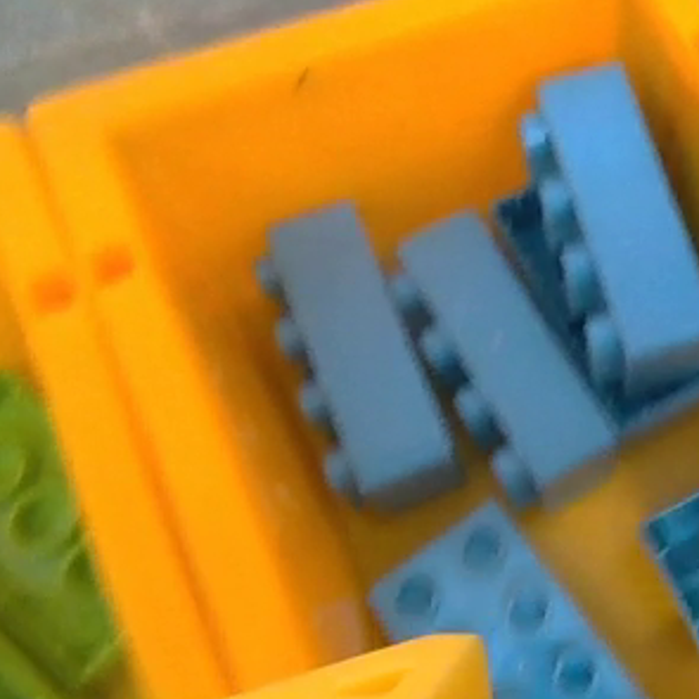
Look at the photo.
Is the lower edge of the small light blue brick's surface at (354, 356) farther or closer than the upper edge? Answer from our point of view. closer
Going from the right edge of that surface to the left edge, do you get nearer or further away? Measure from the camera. further away
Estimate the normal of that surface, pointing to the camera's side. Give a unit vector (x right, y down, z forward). [-0.22, -0.32, -0.92]
